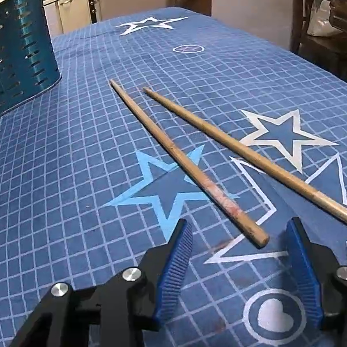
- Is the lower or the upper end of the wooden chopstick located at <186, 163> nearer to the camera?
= Lower
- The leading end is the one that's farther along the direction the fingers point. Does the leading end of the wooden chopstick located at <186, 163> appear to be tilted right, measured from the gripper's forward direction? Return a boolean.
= False
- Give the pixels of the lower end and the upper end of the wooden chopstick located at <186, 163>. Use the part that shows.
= <266, 243> and <110, 80>
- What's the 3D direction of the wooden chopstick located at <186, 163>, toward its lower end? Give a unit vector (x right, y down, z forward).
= [0.50, 0.57, -0.65]
